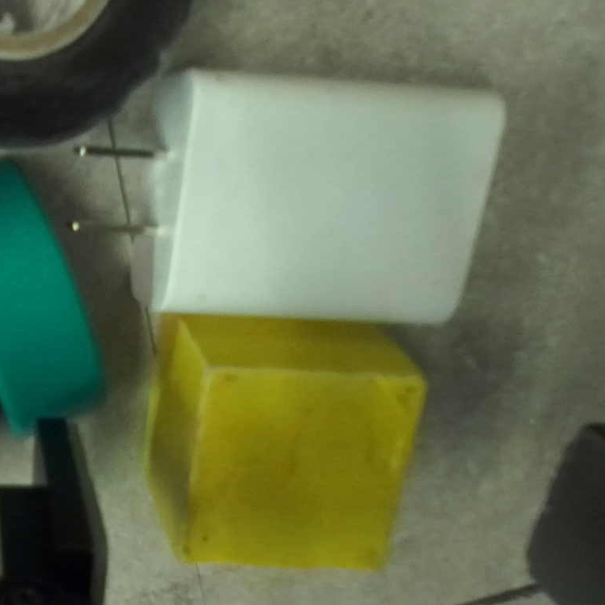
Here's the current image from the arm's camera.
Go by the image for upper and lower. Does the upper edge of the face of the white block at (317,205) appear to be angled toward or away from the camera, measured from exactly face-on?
Toward.
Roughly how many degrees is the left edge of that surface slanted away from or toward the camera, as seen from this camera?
24 degrees toward.
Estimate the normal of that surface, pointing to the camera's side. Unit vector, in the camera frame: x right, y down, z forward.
(0.40, 0.23, -0.89)
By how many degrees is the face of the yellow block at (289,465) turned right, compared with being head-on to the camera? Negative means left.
24
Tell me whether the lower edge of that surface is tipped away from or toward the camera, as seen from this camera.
Away.
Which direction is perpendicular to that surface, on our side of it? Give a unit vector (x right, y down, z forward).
(0.40, 0.18, -0.90)
